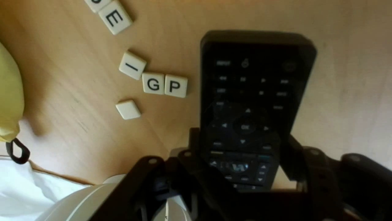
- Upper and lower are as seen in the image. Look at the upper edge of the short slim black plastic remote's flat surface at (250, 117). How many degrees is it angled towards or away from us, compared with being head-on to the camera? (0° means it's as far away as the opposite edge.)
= 32° towards
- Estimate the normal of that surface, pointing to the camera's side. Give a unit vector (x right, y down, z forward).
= [-0.11, 0.50, -0.86]
